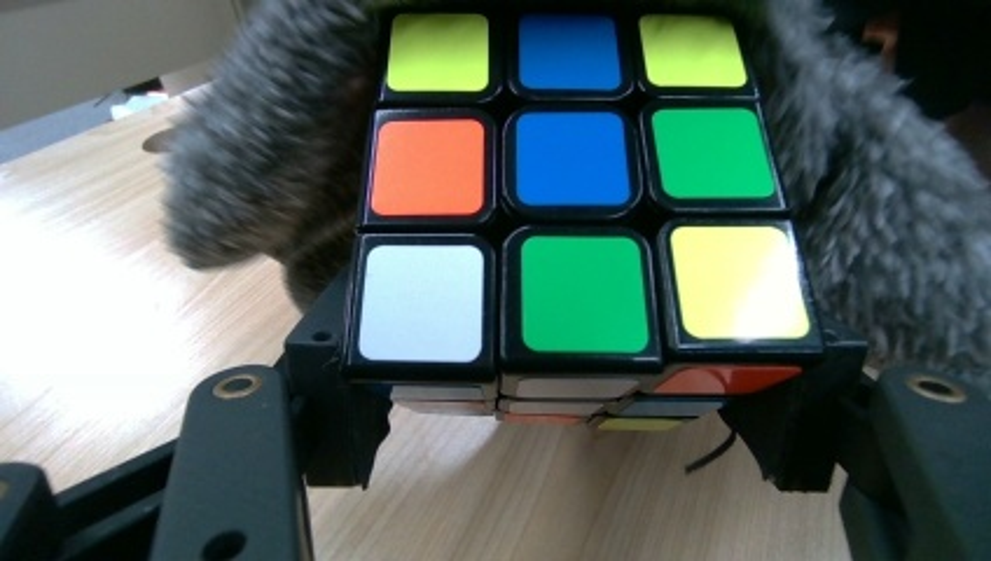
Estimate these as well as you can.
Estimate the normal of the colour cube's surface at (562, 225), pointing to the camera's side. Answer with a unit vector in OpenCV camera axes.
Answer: x=-0.02, y=-0.33, z=-0.94
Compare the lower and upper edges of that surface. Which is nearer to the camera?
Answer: The lower edge
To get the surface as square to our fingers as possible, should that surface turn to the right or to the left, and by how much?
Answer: Turn it 2 degrees to the right
